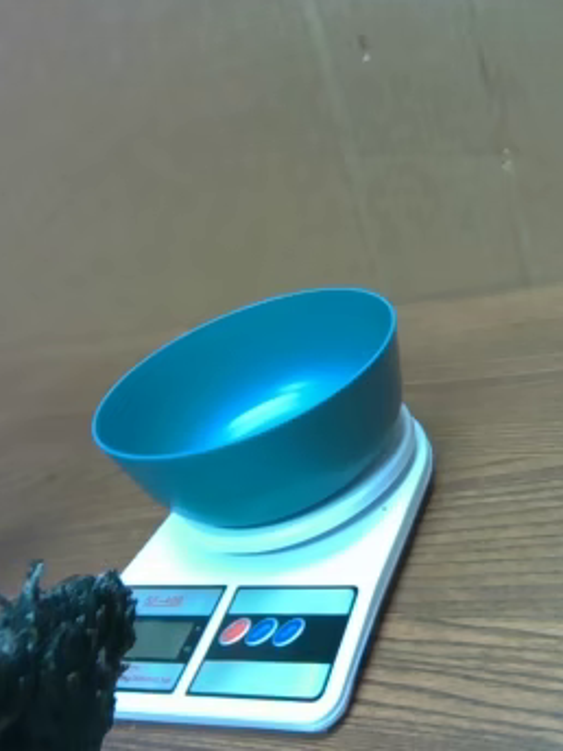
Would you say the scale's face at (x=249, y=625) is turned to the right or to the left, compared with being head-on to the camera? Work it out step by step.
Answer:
Normal (right, down, forward): (-0.38, -0.78, -0.49)
Result: left
